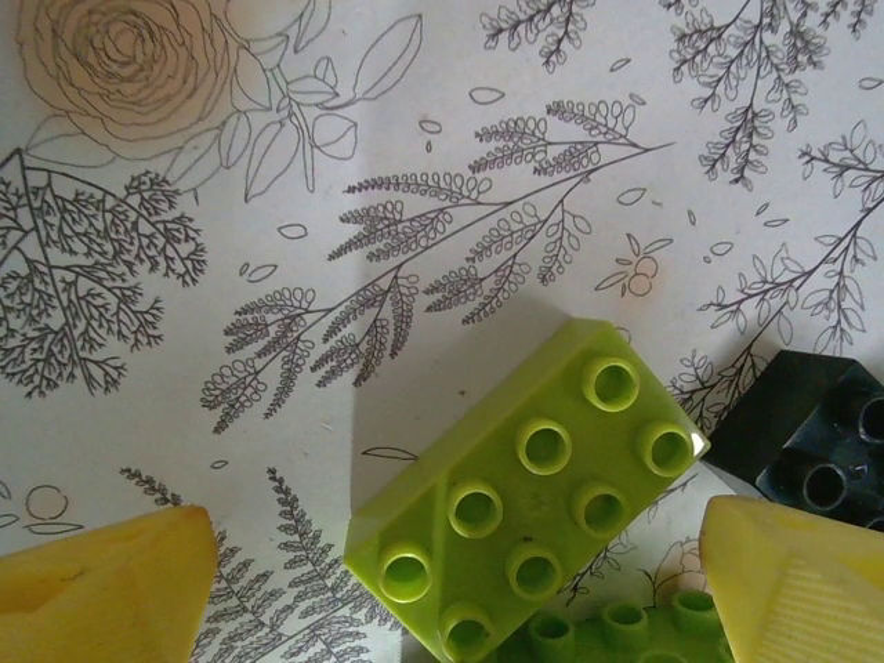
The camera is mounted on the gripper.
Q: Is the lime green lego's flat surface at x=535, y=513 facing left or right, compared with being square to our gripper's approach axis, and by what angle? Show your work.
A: Normal (right, down, forward): (0.06, 0.03, -1.00)
Fingers: (0.01, -0.43, 0.90)
Result: 5 degrees right
